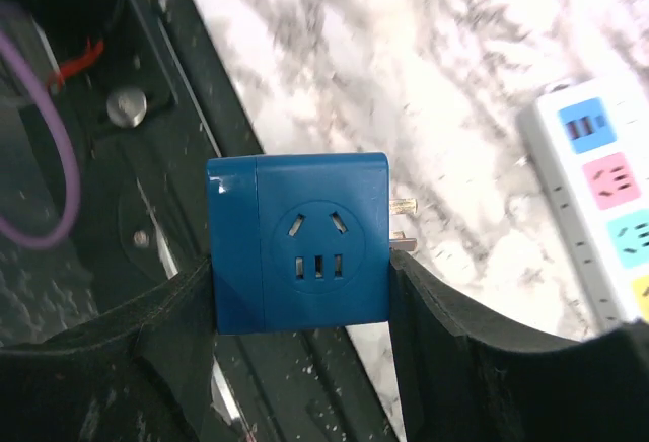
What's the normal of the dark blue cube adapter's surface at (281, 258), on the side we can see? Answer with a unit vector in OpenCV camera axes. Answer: [0.10, 0.08, -0.99]
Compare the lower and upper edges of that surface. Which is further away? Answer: lower
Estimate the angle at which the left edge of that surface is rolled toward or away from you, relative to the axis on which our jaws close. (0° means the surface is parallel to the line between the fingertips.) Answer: toward by 7°
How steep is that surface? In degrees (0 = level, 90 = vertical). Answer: 12°
